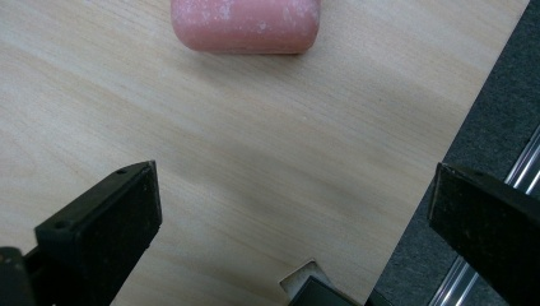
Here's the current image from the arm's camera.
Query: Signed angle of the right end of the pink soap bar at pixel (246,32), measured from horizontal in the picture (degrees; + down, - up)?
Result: 0
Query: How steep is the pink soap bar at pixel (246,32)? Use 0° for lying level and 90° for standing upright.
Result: 2 degrees
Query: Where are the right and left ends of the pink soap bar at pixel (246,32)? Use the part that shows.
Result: (317,32) and (173,33)
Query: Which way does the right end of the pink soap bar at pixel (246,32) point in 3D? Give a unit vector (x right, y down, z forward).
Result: (1.00, -0.01, 0.02)
